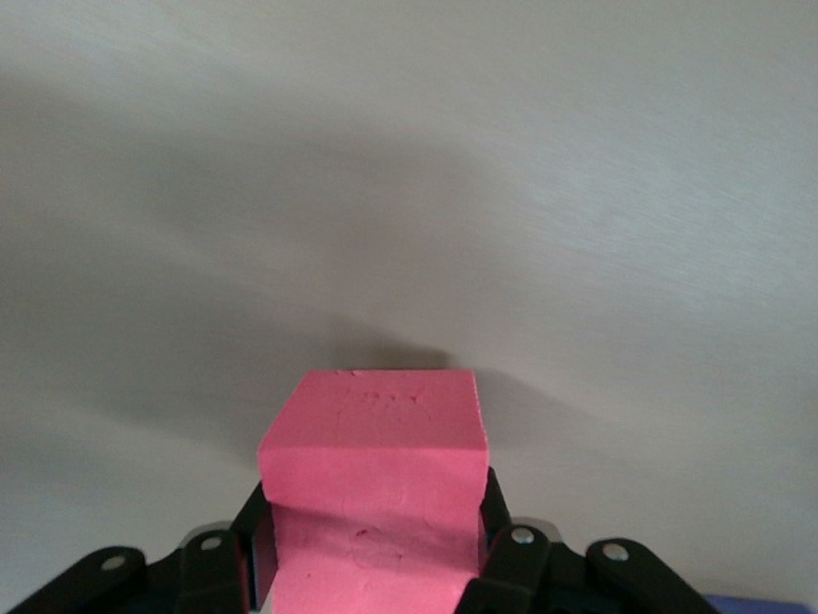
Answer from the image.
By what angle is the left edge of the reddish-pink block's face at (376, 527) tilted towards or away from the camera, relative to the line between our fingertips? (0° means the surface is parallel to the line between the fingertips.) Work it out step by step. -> Normal (right, down, forward): (-0.03, 0.21, -0.98)
Line between the fingertips: (1.00, -0.01, 0.00)
Result: Away by 2°
